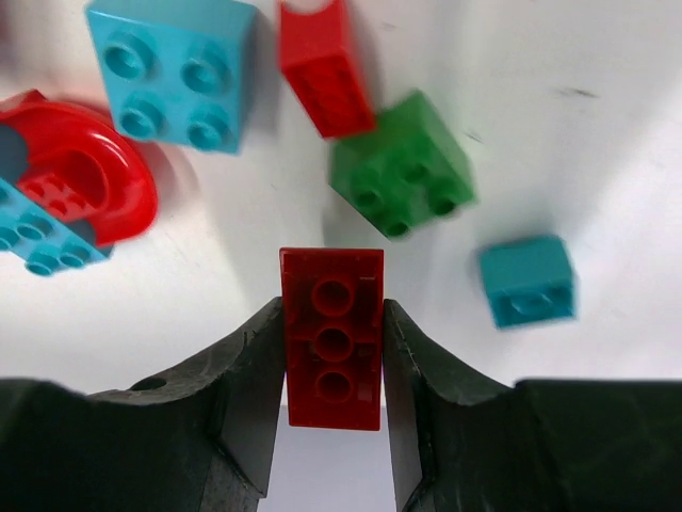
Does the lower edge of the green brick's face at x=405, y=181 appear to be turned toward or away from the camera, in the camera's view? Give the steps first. Normal (right, down, forward): (0.00, 0.72, -0.70)
Result: Away
